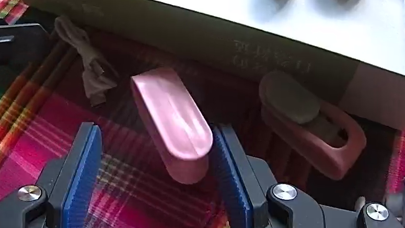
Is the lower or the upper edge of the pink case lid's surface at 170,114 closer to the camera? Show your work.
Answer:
Normal (right, down, forward): [0.10, -0.57, -0.82]
Result: The lower edge.
